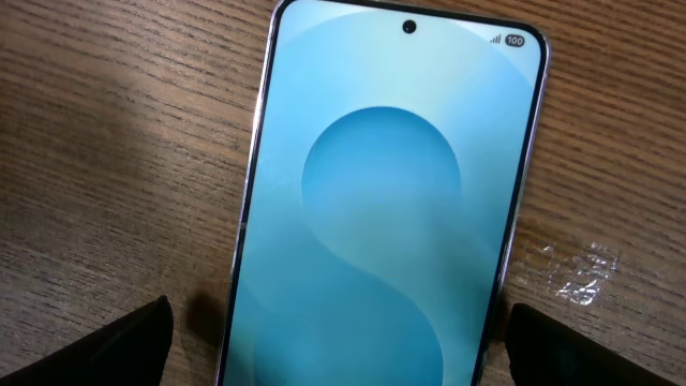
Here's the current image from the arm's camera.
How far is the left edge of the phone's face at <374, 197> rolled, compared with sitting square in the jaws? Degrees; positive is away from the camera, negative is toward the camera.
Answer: 5
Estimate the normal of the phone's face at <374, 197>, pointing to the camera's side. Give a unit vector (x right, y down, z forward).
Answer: x=-0.09, y=0.06, z=-0.99
